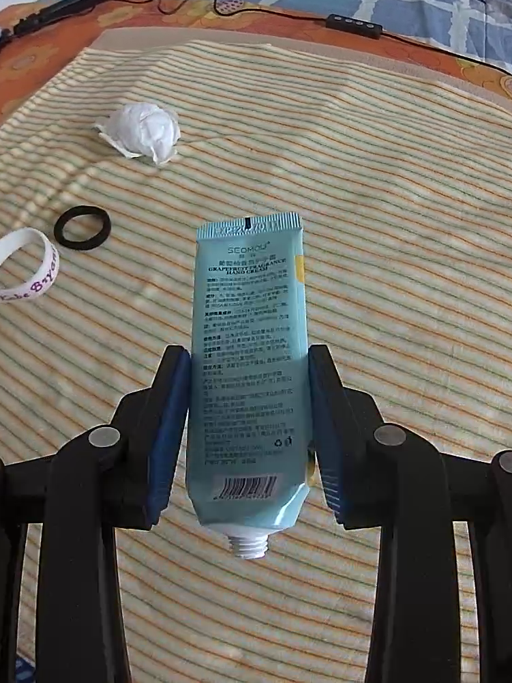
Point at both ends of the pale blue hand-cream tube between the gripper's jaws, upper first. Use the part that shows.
[247, 212] and [249, 557]
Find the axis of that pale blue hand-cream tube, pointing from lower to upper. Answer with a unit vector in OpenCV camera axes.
[-0.01, -0.91, 0.41]
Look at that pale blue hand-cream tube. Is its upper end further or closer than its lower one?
further
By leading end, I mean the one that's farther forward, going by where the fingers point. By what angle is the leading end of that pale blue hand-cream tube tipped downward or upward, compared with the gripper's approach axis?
up by 39°
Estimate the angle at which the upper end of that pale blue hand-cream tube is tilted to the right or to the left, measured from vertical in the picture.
0°
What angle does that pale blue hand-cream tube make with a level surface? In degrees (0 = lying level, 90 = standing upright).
2°
